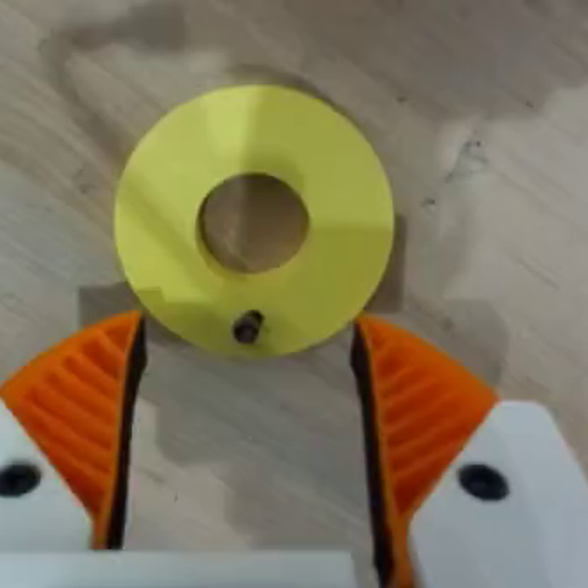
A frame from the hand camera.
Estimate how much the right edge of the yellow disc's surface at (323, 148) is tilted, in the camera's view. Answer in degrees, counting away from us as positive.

6

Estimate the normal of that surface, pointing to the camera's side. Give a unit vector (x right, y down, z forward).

(0.06, 0.32, -0.95)

